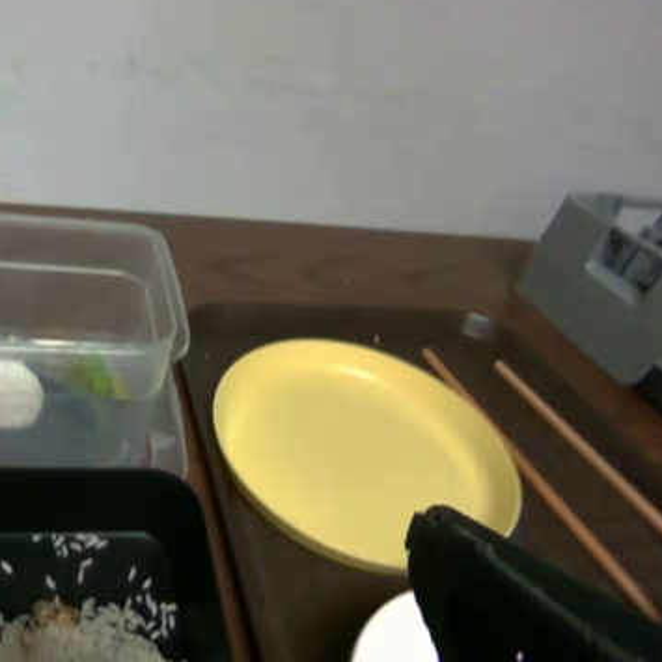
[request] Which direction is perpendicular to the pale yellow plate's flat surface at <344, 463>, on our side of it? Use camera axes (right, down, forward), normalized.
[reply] x=0.31, y=-0.78, z=-0.54
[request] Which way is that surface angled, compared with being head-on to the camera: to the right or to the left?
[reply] Right
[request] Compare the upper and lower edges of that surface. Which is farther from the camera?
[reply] Upper
